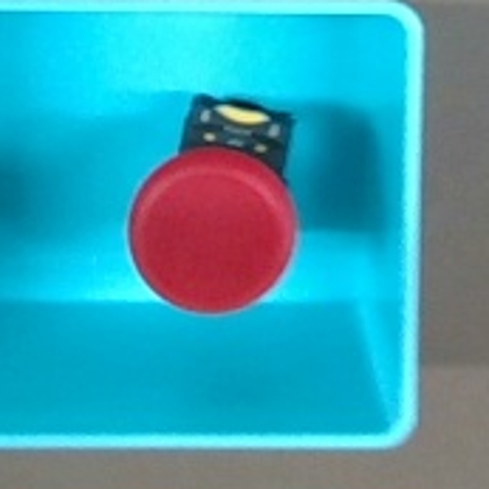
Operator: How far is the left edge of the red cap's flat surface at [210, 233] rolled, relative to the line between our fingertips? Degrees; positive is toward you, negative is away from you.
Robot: 3
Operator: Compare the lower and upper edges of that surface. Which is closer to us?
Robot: the upper edge
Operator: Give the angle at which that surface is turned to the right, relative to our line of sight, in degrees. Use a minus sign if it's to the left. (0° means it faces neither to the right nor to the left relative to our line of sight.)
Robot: -4
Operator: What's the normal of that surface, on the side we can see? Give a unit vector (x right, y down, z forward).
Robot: [-0.04, 0.33, -0.94]
